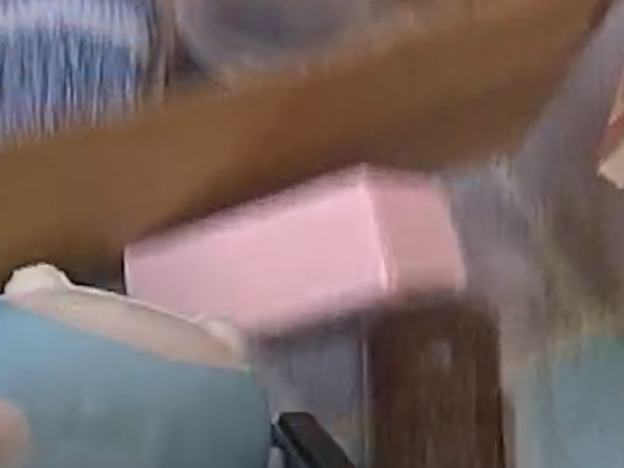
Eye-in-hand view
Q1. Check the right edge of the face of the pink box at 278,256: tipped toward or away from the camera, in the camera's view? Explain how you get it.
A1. Normal (right, down, forward): (-0.51, 0.02, -0.86)
Result: toward

